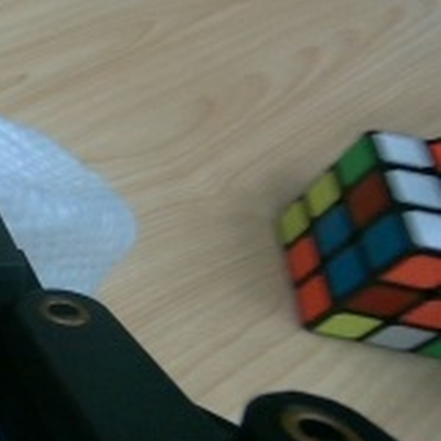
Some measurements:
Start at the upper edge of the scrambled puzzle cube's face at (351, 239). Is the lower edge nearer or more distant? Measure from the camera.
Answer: Nearer.
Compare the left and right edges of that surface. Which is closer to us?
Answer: The right edge.
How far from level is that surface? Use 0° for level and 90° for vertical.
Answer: 88 degrees.
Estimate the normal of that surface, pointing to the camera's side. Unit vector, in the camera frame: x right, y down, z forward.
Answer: [-0.87, -0.22, -0.44]
